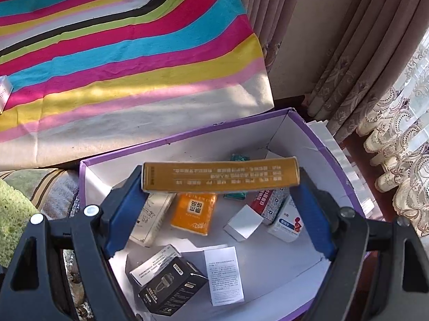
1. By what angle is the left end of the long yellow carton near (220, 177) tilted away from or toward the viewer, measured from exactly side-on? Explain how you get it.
Ends: left (141, 176); right (299, 172)
Axis, right to left (right, down, forward): (-1.00, 0.03, 0.03)
Result: 0 deg
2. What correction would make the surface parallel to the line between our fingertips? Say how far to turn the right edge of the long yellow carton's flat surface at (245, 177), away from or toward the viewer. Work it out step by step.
Normal (right, down, forward): (-0.06, -0.30, -0.95)
Line between the fingertips: (1.00, 0.01, -0.03)
Result: Turn it 2 deg away from the viewer
